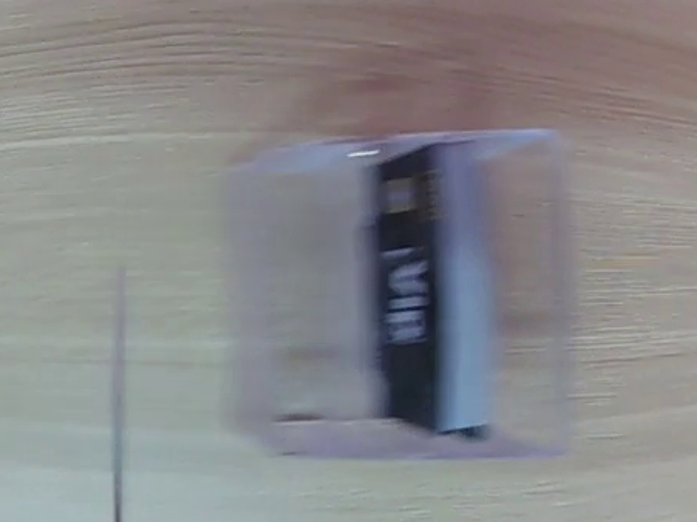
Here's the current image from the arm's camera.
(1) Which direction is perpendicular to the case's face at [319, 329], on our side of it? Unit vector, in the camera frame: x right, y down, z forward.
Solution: x=0.08, y=-0.04, z=-1.00
